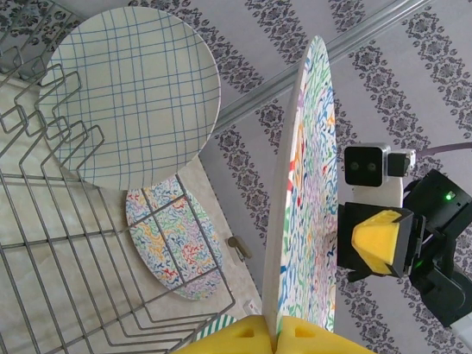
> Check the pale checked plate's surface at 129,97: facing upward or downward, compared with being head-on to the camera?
upward
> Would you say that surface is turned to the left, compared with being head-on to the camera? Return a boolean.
true
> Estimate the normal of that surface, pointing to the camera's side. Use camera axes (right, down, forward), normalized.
(-0.14, -0.15, -0.98)
